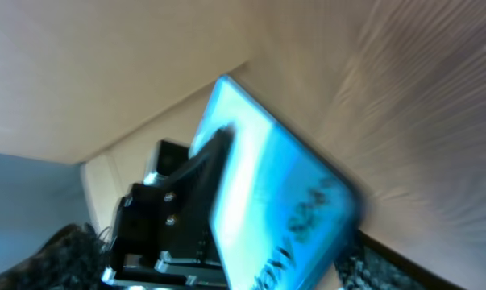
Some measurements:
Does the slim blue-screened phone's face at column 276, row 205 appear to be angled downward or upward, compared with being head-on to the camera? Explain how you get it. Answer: Normal (right, down, forward): [-0.84, -0.25, -0.49]
Result: upward
